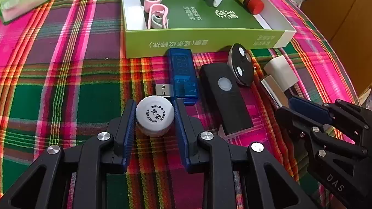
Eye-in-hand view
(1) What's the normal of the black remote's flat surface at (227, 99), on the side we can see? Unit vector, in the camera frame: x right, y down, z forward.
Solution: x=0.28, y=-0.41, z=-0.87
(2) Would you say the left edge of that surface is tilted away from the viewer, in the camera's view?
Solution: no
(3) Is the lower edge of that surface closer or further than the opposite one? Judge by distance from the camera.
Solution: closer
